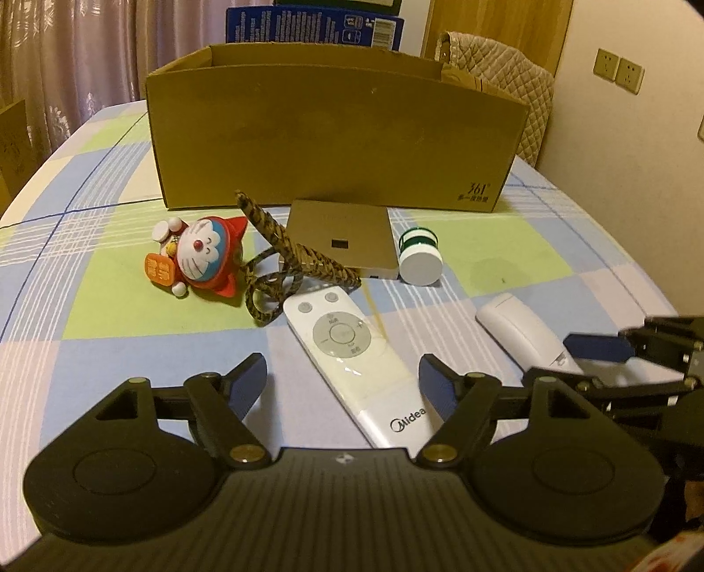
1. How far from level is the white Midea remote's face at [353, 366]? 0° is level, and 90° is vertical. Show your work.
Normal (right, down, forward): (0.04, -0.67, -0.74)
Up: (0.13, -0.68, -0.72)
Result: 5°
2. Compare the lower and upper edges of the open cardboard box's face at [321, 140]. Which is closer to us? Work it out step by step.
Normal (right, down, forward): (0.15, 0.75, -0.65)
Result: The upper edge
